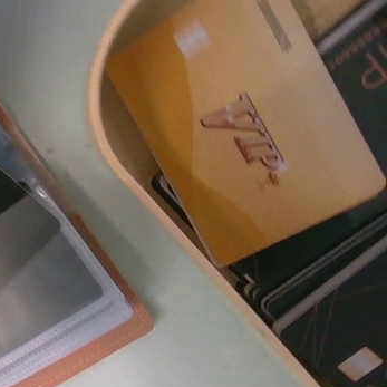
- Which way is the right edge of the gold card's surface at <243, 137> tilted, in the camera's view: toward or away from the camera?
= away
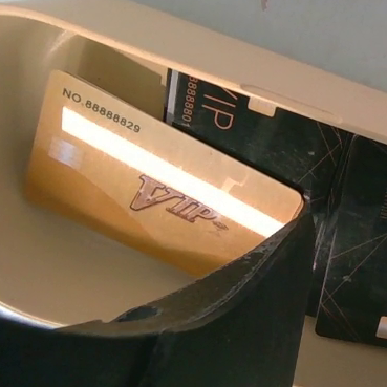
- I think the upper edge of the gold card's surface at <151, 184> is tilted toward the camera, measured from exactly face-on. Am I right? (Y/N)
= Y
